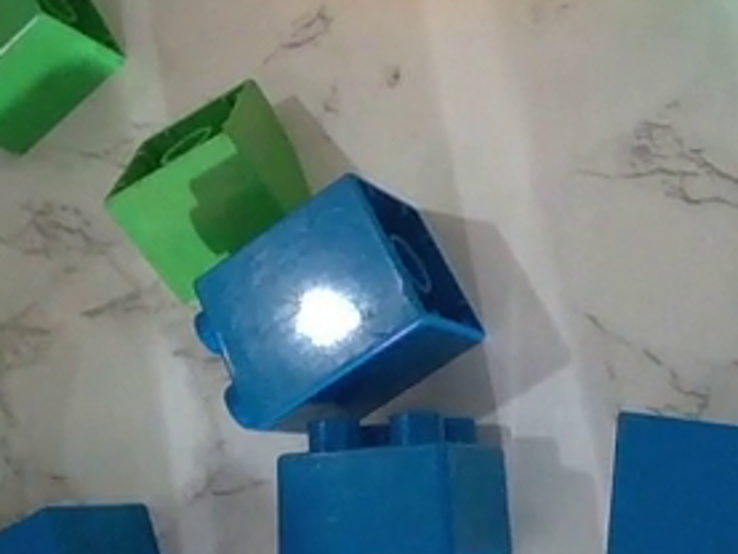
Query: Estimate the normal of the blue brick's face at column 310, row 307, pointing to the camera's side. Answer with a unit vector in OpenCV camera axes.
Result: (-0.43, -0.15, -0.89)
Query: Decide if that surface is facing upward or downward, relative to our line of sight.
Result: Up.
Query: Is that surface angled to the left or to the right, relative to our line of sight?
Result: Left.
